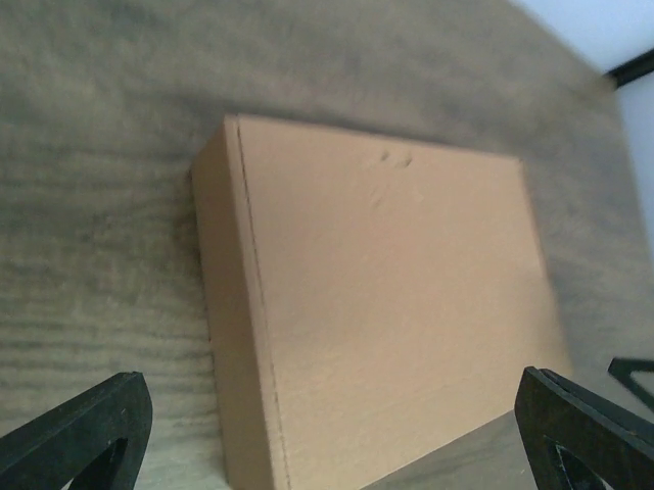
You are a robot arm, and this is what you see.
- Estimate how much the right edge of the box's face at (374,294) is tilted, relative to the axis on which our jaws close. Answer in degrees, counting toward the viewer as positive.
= -35
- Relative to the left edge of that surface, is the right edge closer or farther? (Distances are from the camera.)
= farther
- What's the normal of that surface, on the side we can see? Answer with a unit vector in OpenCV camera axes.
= [0.56, -0.22, -0.80]
